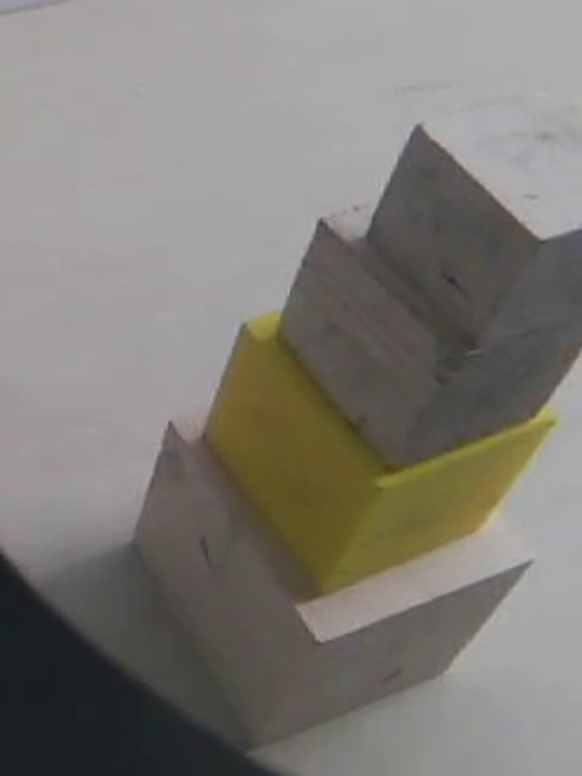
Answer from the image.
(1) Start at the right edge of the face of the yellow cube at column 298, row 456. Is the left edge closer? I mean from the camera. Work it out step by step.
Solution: Normal (right, down, forward): [-0.78, 0.33, -0.53]
Result: No.
